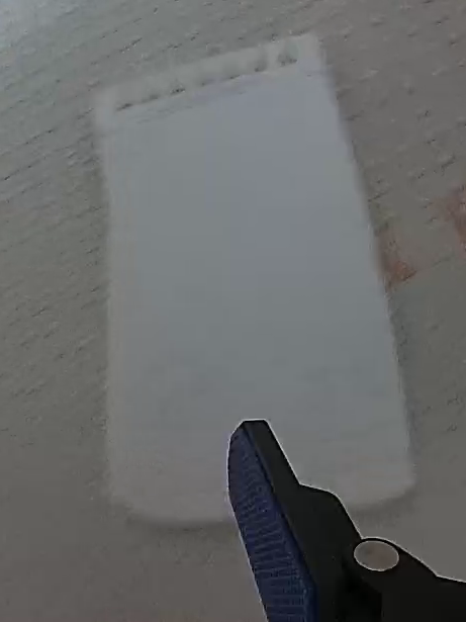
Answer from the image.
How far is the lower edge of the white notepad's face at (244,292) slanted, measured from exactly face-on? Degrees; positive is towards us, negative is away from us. 5
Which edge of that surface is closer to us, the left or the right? right
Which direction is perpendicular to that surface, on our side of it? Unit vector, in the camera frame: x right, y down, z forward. (-0.21, -0.05, -0.98)
